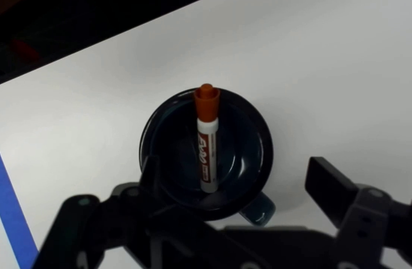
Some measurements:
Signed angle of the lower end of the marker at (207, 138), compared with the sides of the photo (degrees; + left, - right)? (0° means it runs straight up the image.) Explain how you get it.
Ends: lower (207, 192); upper (207, 83)
Result: 0
